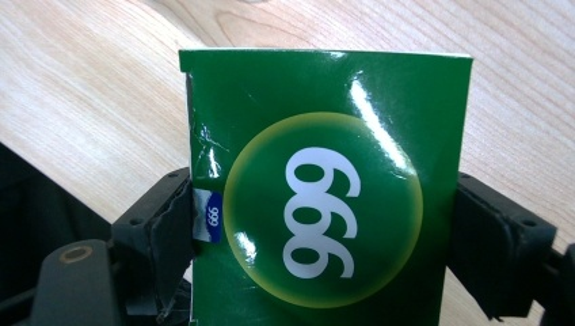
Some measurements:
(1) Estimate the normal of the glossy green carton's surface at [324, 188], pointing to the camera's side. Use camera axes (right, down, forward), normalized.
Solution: (-0.06, 0.16, -0.99)
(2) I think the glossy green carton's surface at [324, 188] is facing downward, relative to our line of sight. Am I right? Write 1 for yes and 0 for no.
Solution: 1
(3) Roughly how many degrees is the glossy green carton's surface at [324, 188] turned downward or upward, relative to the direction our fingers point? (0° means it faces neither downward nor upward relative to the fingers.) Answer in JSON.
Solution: {"direction": "up", "degrees": 9}
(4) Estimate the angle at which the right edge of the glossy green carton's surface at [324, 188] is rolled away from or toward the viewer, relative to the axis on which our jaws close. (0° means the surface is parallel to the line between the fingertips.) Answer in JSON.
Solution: {"direction": "toward", "degrees": 4}
